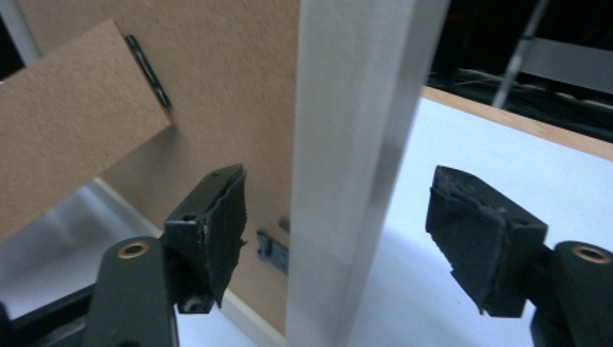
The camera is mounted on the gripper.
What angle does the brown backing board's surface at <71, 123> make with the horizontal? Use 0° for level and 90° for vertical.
59 deg
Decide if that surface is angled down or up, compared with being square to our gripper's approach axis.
up
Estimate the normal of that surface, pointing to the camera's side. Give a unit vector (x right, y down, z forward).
[0.14, 0.15, -0.98]
